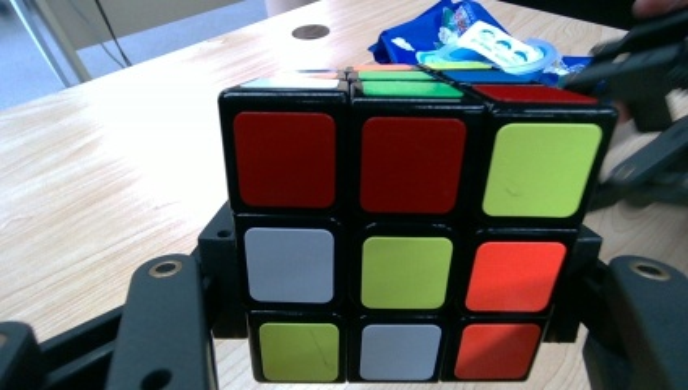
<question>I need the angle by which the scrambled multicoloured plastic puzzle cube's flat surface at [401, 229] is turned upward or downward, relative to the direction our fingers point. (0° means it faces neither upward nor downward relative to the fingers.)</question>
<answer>5 degrees downward</answer>
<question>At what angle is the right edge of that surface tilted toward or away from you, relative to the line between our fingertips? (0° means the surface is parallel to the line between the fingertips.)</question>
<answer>2 degrees toward me</answer>
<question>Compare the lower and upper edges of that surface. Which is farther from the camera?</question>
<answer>the lower edge</answer>
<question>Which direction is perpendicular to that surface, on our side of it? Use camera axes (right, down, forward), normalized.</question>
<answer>x=-0.03, y=0.38, z=-0.92</answer>
